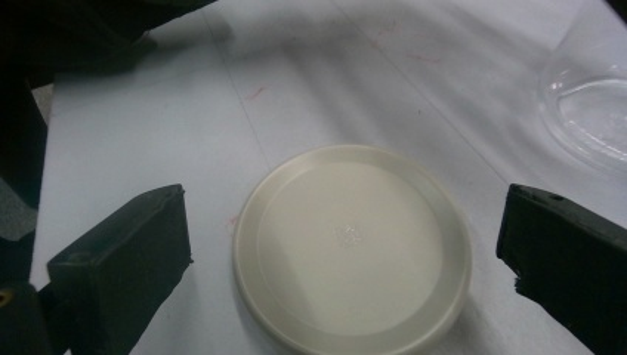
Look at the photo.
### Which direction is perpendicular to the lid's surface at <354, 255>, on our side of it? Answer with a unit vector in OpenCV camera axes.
(-0.10, -0.57, -0.82)

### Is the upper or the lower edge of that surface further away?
upper

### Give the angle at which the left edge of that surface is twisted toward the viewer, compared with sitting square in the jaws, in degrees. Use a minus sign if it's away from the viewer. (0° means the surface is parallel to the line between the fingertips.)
-7

